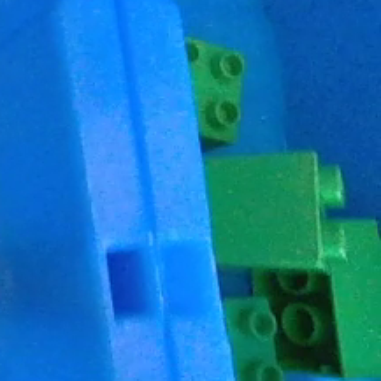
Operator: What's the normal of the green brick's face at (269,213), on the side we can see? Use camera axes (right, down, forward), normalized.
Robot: x=-0.12, y=-0.10, z=-0.99
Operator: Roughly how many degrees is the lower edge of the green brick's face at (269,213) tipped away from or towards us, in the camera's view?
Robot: towards by 4 degrees
